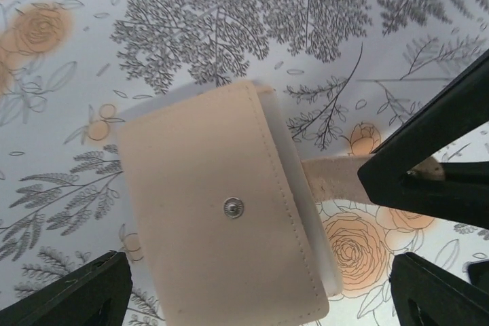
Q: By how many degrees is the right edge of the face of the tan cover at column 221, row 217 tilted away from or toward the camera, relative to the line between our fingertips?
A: 6 degrees toward.
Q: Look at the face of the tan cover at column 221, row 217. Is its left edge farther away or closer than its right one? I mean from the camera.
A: Farther away.
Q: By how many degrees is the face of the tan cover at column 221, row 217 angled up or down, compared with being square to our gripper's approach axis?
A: 32 degrees up.
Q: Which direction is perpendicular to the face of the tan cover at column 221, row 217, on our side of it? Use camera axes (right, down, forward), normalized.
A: [-0.17, -0.12, -0.98]
